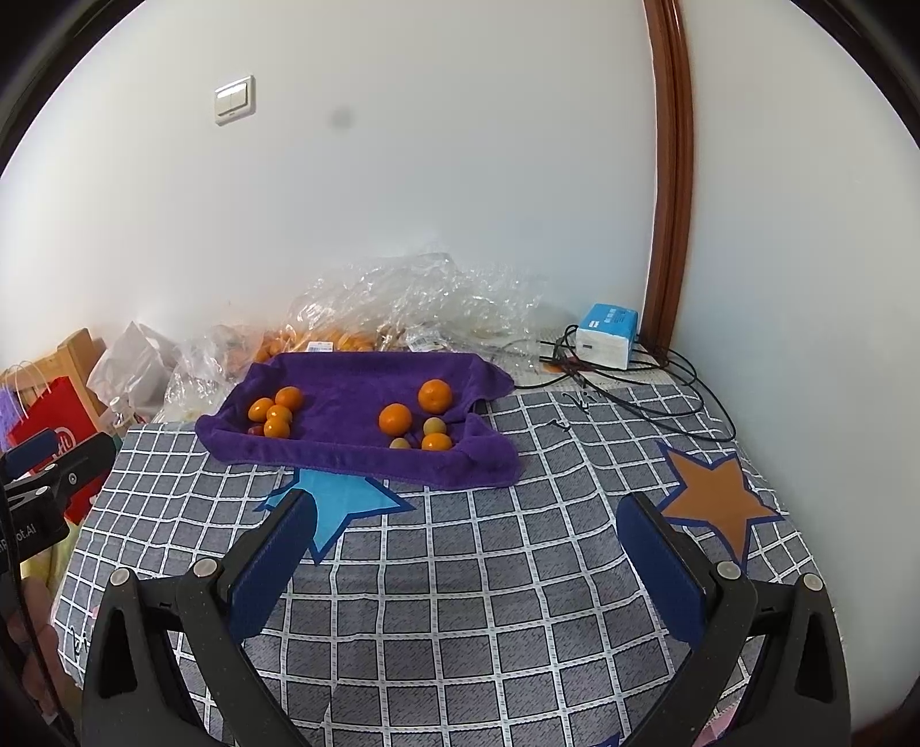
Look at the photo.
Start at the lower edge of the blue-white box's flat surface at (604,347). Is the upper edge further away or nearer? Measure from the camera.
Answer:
nearer
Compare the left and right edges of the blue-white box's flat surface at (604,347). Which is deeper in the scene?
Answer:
left
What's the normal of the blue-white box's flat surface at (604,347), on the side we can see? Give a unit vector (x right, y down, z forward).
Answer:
(-0.51, 0.38, -0.77)
